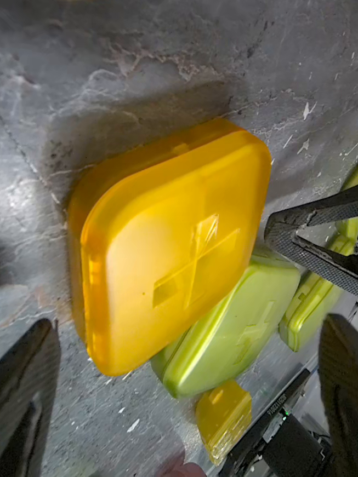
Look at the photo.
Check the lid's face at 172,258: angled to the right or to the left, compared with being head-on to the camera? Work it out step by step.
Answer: Normal (right, down, forward): [0.65, 0.54, -0.53]
Result: To the right
